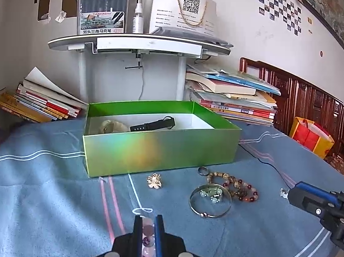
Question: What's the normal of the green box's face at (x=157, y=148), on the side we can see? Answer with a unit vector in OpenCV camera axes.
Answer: (0.35, 0.38, -0.86)

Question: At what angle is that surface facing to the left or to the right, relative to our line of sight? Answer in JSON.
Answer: {"direction": "right", "degrees": 18}

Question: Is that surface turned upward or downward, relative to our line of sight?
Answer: Down.

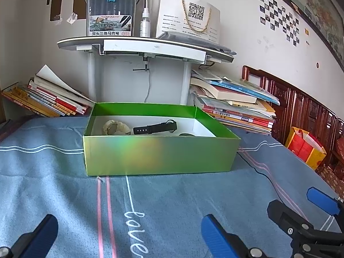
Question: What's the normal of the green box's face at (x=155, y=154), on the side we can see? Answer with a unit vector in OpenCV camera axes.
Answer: (0.29, 0.40, -0.87)

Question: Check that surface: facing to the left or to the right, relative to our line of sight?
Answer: Right.

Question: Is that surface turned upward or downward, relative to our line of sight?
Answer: Down.

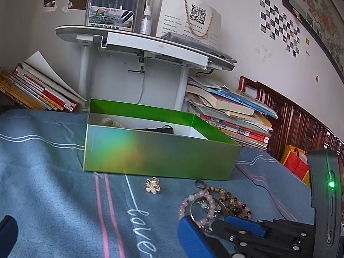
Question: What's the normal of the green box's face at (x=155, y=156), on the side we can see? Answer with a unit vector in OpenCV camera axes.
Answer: (0.35, 0.35, -0.87)

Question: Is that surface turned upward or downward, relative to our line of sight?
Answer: Down.

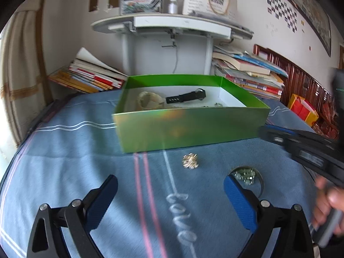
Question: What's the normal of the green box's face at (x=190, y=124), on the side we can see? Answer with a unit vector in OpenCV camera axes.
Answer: (0.19, 0.61, -0.77)

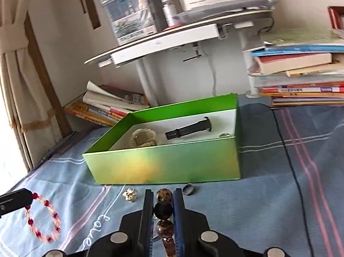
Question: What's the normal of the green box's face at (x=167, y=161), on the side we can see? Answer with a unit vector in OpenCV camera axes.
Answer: (-0.27, 0.46, -0.85)

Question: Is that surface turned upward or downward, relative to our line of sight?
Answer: Down.

